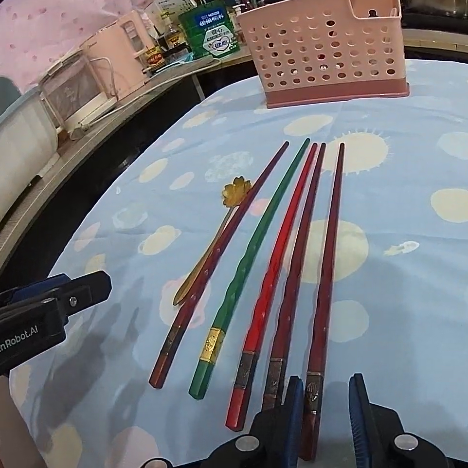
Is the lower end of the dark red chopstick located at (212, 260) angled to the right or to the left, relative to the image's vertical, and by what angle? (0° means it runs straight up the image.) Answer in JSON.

{"direction": "left", "degrees": 29}

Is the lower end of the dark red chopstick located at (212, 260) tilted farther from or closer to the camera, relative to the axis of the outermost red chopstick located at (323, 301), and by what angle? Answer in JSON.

{"direction": "farther", "degrees": 7}

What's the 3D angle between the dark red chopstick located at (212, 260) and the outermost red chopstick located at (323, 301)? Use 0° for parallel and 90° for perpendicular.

10°

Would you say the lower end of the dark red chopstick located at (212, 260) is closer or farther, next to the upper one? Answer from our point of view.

closer

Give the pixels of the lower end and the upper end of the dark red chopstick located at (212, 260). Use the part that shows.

(153, 387) and (288, 141)

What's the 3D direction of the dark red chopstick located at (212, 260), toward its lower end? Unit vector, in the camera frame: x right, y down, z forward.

(-0.41, 0.73, -0.54)

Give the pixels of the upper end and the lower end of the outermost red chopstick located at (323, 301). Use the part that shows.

(342, 143) and (306, 460)

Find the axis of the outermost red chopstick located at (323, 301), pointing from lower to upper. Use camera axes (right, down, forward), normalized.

(0.27, -0.72, 0.64)

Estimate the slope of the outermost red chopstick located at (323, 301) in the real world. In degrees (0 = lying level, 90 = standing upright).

1°

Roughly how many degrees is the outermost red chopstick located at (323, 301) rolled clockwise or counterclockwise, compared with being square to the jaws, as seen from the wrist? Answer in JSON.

{"direction": "CW", "degrees": 7}

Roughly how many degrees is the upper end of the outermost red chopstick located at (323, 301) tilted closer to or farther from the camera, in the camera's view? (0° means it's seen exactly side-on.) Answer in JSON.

{"direction": "farther", "degrees": 43}

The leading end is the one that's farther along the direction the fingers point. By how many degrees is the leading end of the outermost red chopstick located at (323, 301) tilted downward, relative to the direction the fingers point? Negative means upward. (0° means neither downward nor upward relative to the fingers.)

-46

